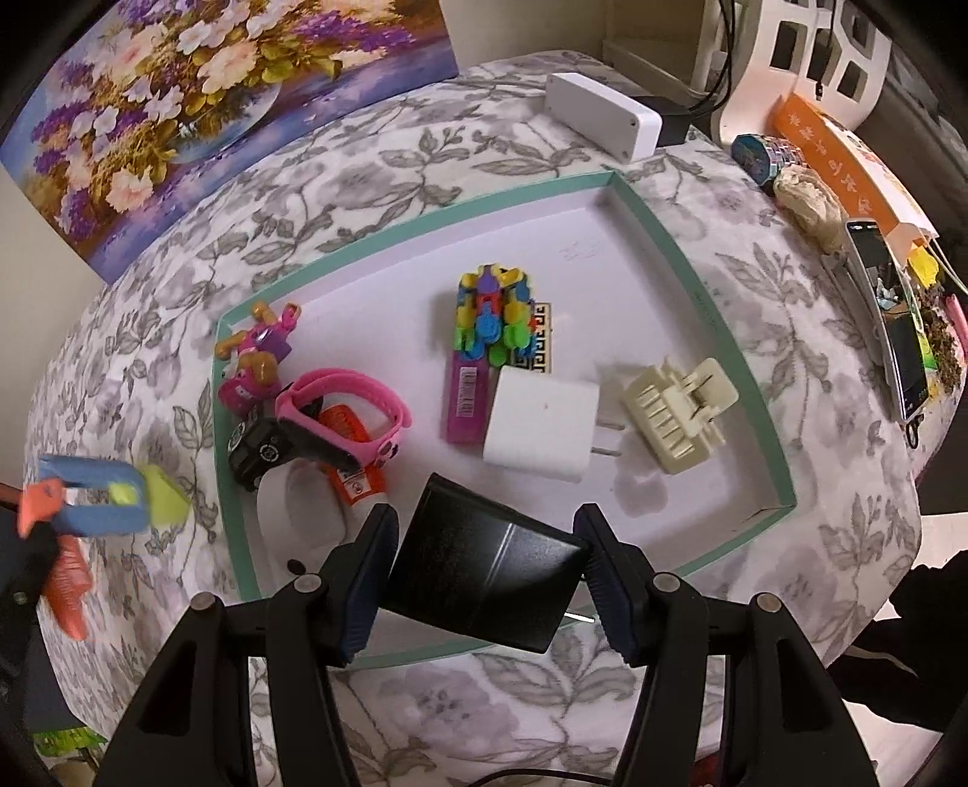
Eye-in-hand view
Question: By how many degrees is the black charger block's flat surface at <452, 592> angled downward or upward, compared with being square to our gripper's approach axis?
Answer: Up by 26 degrees

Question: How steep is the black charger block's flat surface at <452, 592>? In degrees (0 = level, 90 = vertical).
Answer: 14 degrees

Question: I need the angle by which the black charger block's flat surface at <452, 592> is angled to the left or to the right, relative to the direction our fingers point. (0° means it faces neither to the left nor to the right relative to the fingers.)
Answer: Right by 7 degrees

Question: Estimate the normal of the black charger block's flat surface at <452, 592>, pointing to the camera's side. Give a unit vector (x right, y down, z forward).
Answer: x=0.11, y=-0.25, z=-0.96

